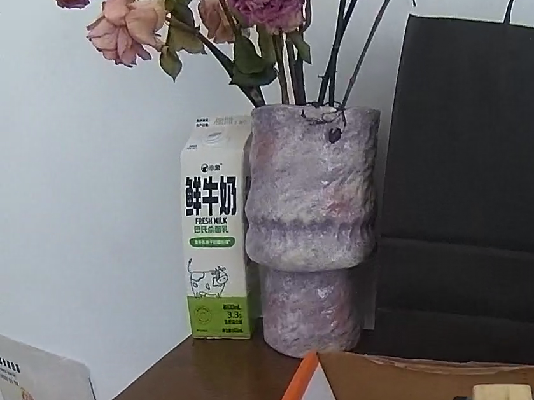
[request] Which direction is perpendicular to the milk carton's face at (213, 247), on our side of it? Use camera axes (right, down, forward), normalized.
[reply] (-0.21, 0.13, -0.97)
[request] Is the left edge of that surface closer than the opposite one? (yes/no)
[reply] no
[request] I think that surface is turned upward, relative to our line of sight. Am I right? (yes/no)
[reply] no
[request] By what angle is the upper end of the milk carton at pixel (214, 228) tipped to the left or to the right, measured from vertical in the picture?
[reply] to the left by 2 degrees
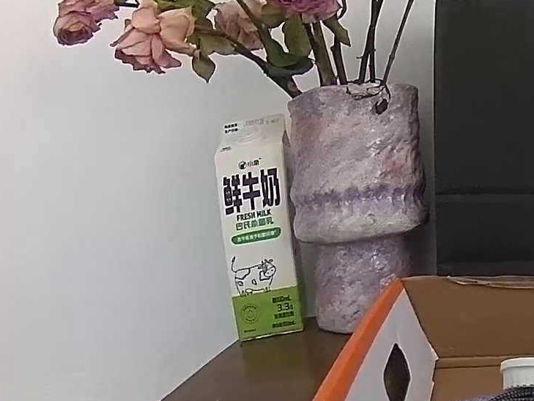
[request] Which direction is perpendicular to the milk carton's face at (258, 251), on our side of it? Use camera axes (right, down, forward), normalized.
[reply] (-0.18, 0.02, -0.98)
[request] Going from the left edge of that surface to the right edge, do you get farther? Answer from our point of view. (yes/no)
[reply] no
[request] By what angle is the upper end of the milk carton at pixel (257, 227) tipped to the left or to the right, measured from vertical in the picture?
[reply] to the left by 4 degrees
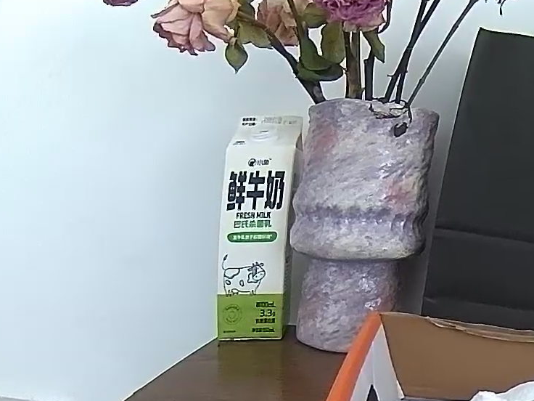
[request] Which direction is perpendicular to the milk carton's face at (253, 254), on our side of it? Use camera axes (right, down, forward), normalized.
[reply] (-0.19, 0.01, -0.98)
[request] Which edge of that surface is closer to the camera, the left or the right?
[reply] the right edge
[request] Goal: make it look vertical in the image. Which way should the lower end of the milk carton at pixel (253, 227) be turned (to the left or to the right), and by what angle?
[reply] turn it to the right by 4 degrees
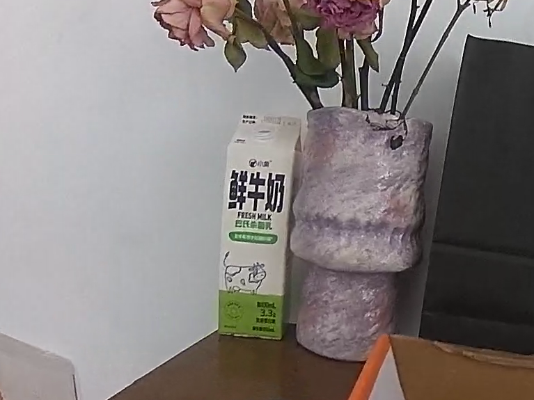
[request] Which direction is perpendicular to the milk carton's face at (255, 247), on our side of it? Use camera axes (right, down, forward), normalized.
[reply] (-0.18, 0.05, -0.98)
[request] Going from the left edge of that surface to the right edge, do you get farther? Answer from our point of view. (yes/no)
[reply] no
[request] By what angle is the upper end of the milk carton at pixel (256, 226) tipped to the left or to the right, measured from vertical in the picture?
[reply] to the right by 4 degrees
